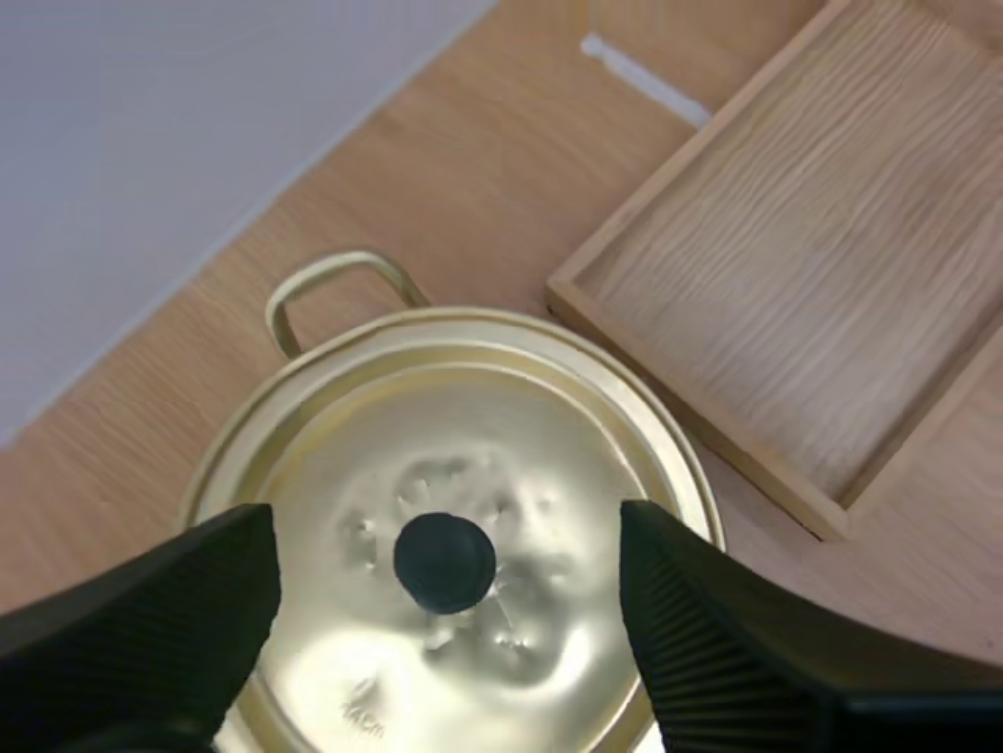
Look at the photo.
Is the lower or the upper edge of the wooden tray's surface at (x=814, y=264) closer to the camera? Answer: Lower.
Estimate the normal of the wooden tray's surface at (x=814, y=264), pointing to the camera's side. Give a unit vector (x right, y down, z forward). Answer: [-0.10, -0.27, -0.96]
